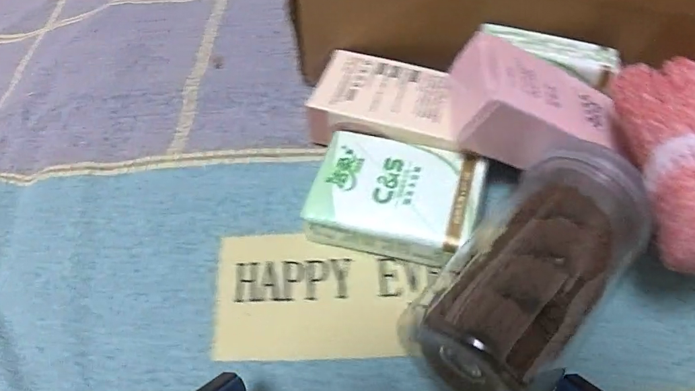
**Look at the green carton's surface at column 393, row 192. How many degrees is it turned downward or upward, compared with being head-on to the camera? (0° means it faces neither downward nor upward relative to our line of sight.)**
up by 33 deg

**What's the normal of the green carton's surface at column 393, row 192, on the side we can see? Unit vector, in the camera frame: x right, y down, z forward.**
[-0.07, -0.54, -0.84]

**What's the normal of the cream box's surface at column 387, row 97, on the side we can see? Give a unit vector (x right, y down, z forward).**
[-0.02, -0.56, -0.83]

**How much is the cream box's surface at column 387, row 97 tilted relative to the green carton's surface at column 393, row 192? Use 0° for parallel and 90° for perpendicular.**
3 deg

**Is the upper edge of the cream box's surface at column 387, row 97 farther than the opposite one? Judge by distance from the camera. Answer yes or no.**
yes

